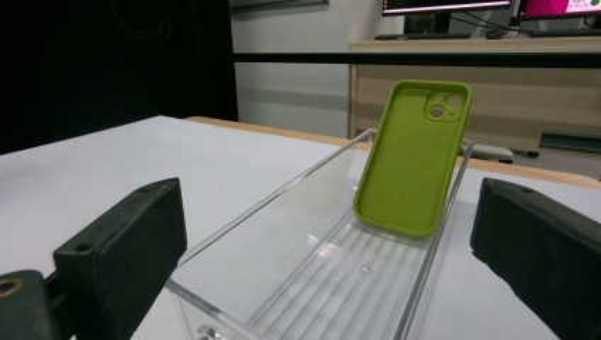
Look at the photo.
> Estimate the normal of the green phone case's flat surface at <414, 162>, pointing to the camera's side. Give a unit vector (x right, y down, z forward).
(-0.38, -0.39, -0.84)
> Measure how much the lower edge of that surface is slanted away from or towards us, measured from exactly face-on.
24° towards
